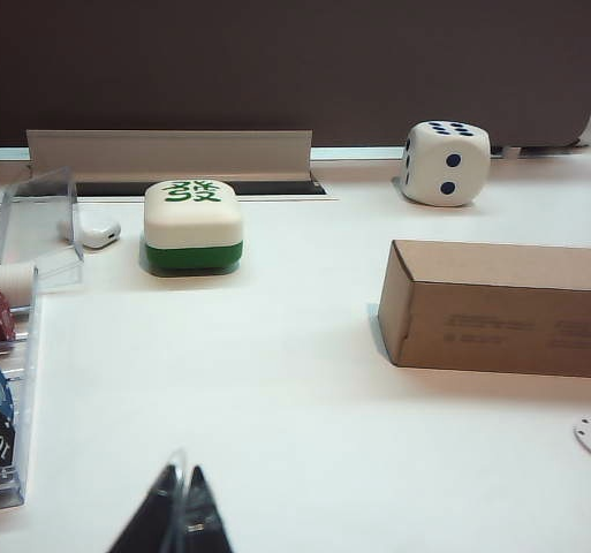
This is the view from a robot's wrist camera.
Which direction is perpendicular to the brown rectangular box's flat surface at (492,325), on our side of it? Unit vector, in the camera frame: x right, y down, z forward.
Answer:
[0.05, 0.46, -0.89]
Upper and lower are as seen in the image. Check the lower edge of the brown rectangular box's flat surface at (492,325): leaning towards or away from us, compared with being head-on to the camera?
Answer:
away from us
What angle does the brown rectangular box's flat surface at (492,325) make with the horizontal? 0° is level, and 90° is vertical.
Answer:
87 deg
